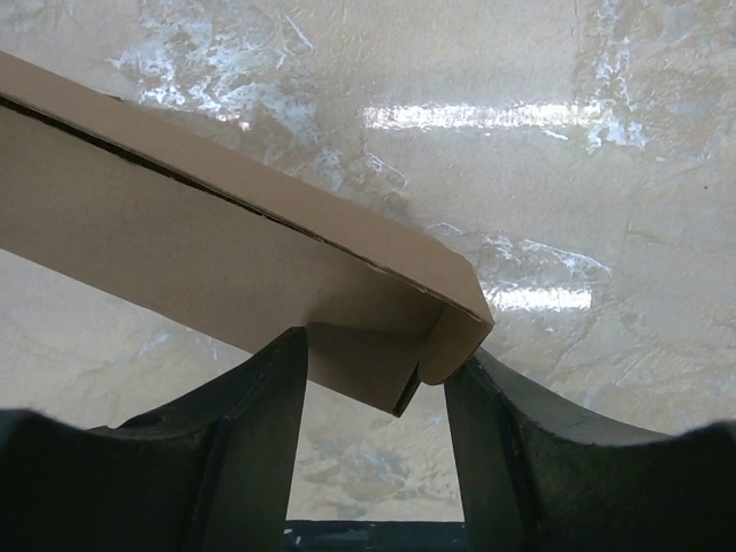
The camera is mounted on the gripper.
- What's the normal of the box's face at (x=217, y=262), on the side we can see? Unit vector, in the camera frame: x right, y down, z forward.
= x=-0.11, y=0.41, z=-0.90
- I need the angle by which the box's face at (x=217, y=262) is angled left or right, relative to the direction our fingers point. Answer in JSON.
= {"direction": "left", "degrees": 6}
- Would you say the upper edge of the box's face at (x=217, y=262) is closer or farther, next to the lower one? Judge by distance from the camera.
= Closer
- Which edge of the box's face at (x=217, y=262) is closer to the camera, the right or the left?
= Right
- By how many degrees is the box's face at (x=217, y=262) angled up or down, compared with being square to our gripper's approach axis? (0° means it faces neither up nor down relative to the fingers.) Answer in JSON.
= {"direction": "up", "degrees": 25}
